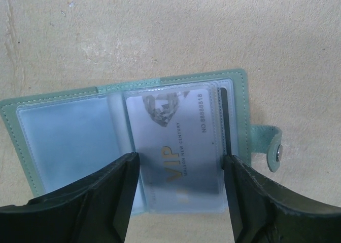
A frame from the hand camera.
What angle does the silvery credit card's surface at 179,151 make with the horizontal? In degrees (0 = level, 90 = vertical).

2°

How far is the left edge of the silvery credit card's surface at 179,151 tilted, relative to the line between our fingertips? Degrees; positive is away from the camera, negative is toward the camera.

3

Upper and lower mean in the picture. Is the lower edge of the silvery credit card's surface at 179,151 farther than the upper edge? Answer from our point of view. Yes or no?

Yes

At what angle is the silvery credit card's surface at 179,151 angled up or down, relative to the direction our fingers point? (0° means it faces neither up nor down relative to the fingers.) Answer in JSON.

{"direction": "up", "degrees": 34}

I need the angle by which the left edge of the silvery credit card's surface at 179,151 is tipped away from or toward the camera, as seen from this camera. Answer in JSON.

{"direction": "away", "degrees": 6}

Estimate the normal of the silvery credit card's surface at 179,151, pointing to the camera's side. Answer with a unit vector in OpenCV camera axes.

(-0.14, 0.24, -0.96)

